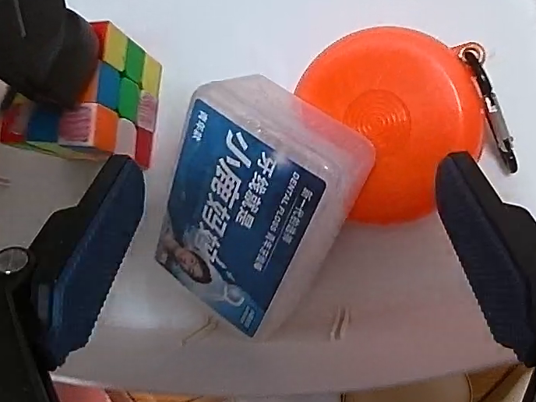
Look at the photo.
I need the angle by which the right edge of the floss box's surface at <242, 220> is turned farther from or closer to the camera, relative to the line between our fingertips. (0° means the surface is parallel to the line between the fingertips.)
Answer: closer by 30 degrees
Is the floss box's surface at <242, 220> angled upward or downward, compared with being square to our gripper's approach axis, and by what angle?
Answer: up by 10 degrees
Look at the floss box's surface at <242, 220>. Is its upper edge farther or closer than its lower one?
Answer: closer
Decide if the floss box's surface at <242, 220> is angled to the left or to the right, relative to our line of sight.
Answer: left
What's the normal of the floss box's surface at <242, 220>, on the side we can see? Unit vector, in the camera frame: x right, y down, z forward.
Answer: [-0.55, 0.36, -0.76]
